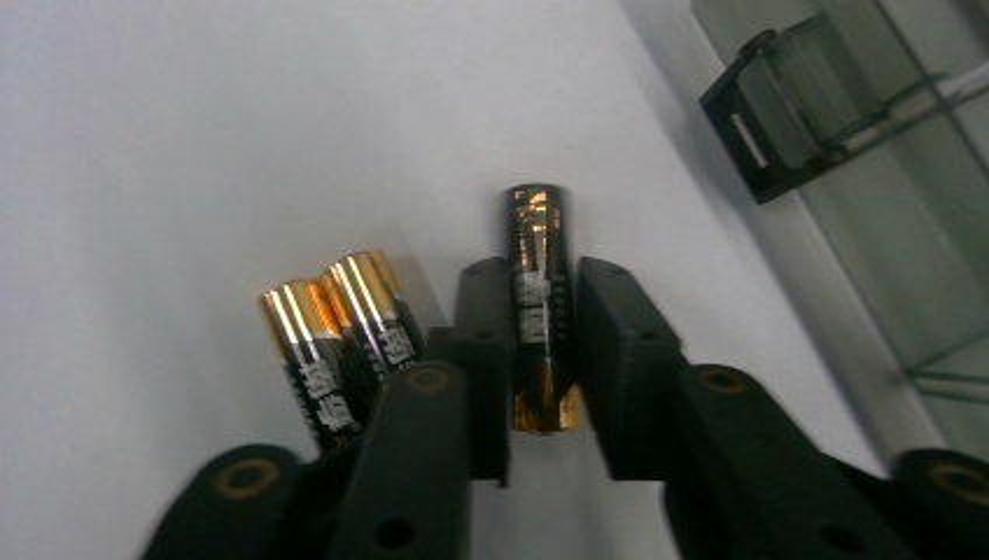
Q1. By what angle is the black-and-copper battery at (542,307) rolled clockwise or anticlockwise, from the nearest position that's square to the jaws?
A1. anticlockwise by 4°

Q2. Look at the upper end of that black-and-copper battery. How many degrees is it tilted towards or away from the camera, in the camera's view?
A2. away by 1°

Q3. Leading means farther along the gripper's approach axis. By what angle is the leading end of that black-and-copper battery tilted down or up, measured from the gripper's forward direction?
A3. up by 68°

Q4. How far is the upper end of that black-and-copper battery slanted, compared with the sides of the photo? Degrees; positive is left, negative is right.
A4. 4

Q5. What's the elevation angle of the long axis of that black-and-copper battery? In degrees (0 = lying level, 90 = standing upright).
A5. 2°

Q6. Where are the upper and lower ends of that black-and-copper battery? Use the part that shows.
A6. (534,184) and (550,432)

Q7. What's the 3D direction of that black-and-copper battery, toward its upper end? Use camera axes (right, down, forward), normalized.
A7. x=-0.06, y=-1.00, z=0.08

